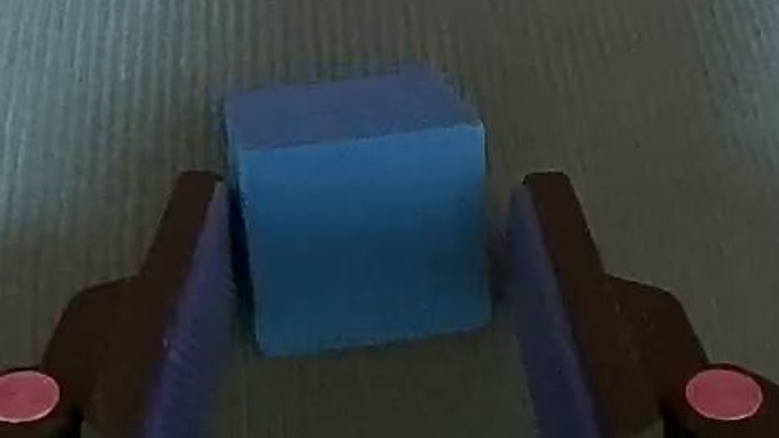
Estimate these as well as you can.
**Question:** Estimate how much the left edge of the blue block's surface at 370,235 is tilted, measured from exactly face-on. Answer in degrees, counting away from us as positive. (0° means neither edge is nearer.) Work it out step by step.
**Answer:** Normal (right, down, forward): [0.05, 0.25, -0.97]
Result: -2

